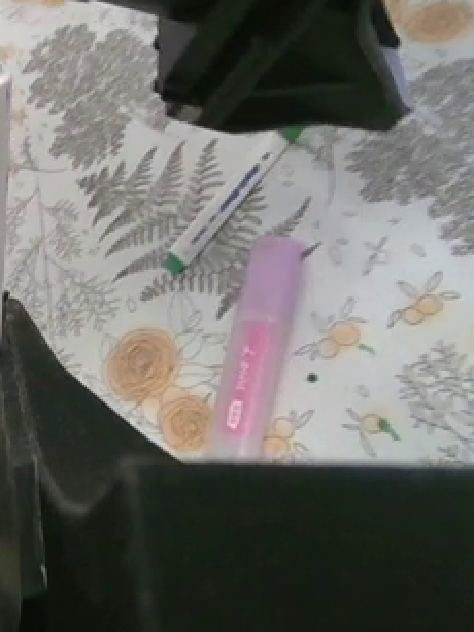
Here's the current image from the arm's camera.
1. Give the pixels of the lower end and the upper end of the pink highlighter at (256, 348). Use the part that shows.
(231, 462) and (281, 236)
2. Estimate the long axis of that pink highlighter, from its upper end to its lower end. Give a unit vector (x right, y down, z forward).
x=-0.22, y=0.92, z=-0.32
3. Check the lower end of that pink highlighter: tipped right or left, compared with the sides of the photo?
left
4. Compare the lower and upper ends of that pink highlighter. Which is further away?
upper
